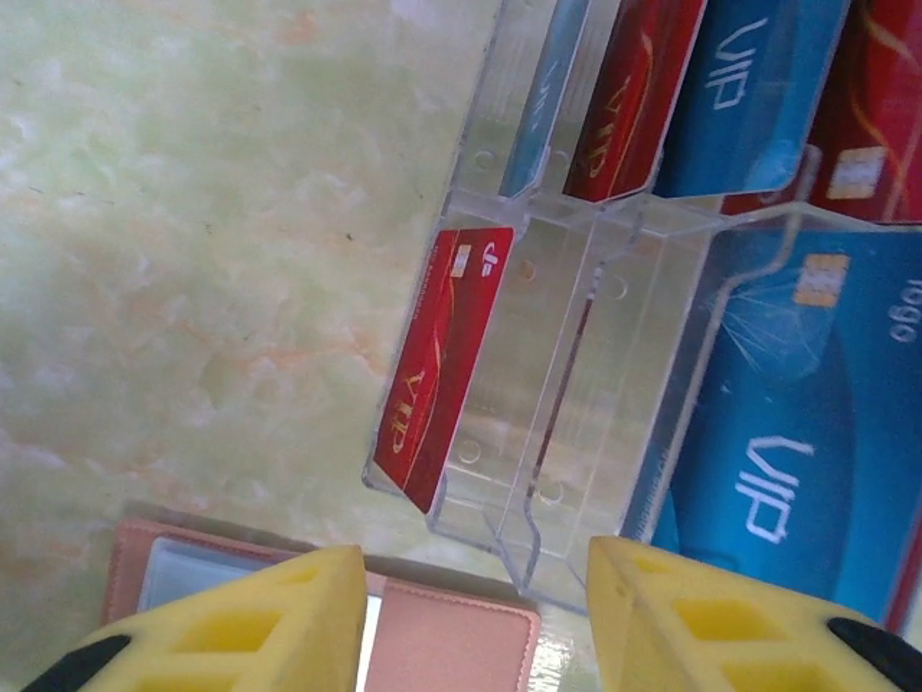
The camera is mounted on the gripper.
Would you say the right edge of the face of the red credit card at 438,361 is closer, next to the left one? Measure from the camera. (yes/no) yes
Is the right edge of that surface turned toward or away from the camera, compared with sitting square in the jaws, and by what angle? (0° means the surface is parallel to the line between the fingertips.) toward the camera by 55 degrees
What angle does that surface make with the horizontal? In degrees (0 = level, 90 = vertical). 60 degrees
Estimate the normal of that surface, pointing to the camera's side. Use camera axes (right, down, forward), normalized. x=-0.84, y=-0.24, z=-0.49
